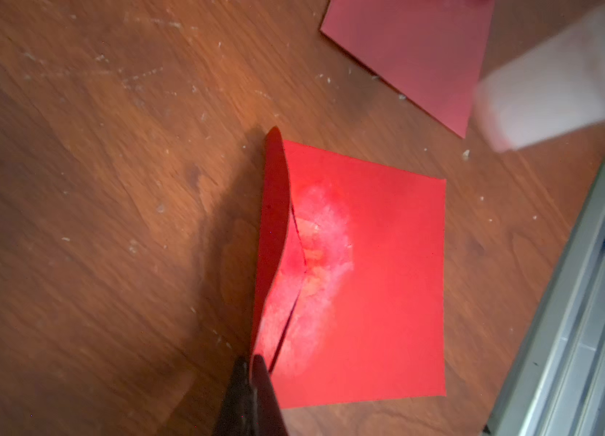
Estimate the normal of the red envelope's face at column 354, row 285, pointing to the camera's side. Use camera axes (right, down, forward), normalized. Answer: x=0.50, y=-0.10, z=-0.86
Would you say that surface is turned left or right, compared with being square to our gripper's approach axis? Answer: right
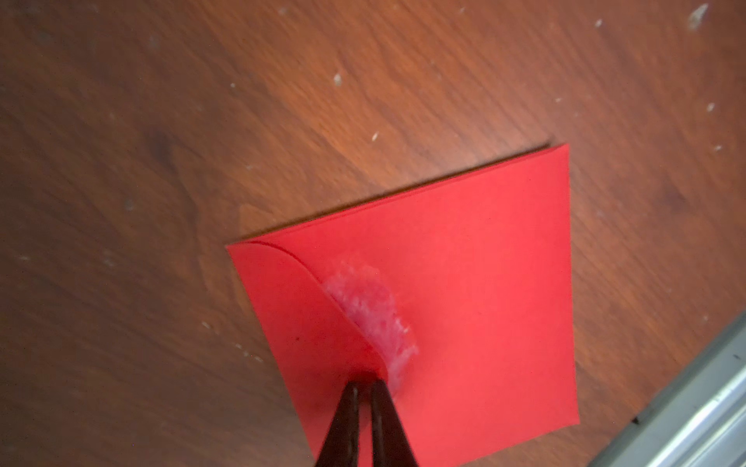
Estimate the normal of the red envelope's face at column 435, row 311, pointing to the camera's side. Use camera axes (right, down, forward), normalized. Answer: x=0.14, y=0.20, z=-0.97
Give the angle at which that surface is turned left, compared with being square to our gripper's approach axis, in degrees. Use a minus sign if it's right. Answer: -7
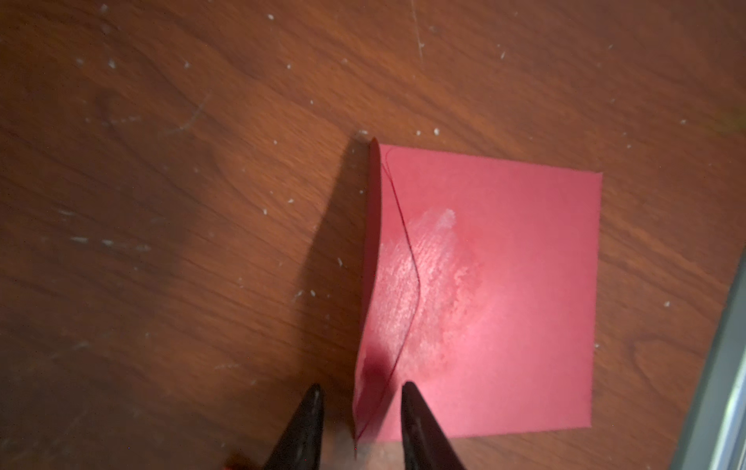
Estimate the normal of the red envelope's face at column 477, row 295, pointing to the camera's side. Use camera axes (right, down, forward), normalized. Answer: x=0.25, y=0.00, z=-0.97
